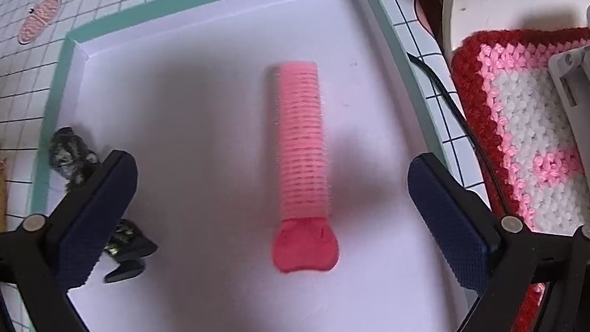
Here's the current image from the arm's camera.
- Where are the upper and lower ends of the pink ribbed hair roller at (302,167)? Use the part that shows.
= (297,62) and (306,271)
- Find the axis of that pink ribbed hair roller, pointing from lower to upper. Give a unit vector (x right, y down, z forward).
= x=-0.04, y=-0.94, z=0.33
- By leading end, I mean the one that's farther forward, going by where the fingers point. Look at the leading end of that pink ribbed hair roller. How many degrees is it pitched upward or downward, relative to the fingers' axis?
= up by 37 degrees
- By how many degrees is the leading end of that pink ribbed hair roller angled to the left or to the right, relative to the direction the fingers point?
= 0 degrees
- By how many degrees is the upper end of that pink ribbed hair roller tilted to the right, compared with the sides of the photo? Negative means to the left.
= -3
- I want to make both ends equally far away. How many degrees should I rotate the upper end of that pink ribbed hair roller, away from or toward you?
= turn it toward me by 21 degrees
